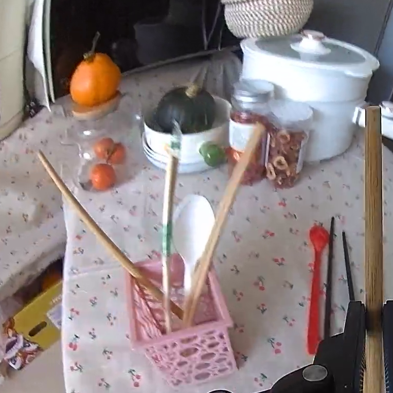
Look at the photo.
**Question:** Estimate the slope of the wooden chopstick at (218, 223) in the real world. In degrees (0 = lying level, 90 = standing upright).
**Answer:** 53 degrees

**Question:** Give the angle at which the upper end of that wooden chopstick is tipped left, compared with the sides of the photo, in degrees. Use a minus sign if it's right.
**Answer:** -20

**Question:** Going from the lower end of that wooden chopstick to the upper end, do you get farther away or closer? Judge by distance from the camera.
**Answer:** closer

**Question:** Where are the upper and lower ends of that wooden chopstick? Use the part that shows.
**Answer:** (261, 125) and (186, 325)

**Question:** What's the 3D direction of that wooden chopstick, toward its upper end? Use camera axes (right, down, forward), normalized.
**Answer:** [0.35, -0.91, -0.22]

